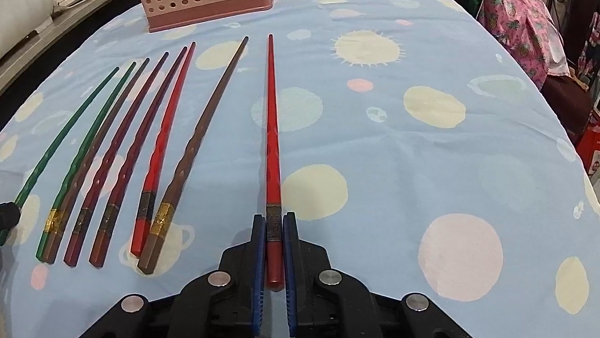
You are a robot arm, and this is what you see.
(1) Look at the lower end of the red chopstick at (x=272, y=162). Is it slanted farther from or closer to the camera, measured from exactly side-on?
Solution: closer to the camera
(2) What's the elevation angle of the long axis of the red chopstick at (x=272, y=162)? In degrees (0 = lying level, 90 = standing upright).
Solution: 3°
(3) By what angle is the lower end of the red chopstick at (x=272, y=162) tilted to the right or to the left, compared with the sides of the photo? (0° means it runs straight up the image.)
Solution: 1° to the right
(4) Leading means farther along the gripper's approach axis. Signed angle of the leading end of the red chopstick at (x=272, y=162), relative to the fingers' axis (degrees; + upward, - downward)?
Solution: 30
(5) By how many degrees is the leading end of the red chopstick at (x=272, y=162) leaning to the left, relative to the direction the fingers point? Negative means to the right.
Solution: 1
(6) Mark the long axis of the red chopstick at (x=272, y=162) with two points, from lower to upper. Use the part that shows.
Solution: (x=275, y=290) and (x=270, y=34)
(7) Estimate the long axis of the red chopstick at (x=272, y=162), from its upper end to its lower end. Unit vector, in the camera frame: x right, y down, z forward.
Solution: [0.08, 0.74, -0.67]
